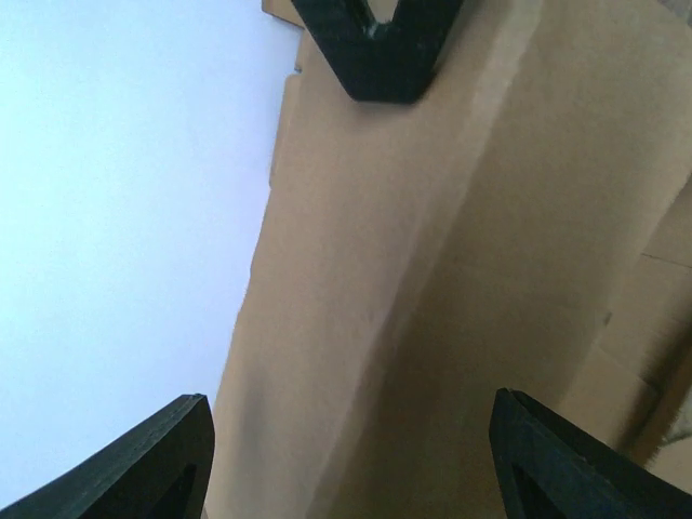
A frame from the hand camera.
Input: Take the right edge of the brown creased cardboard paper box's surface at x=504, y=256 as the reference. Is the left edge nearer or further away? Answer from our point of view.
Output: nearer
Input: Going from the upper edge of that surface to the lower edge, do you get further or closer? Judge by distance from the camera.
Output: further
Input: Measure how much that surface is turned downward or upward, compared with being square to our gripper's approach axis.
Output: 0 degrees
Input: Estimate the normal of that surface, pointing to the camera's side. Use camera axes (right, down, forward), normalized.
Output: x=0.32, y=0.39, z=-0.86
